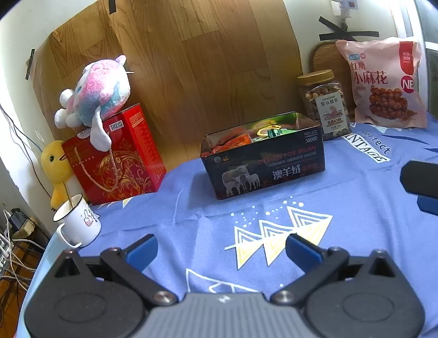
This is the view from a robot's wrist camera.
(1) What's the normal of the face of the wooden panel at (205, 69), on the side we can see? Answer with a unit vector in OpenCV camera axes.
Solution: x=0.02, y=0.51, z=-0.86
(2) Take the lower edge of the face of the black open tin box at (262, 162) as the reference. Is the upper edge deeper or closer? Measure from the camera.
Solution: closer
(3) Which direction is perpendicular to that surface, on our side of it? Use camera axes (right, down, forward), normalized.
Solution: x=0.02, y=0.43, z=-0.90
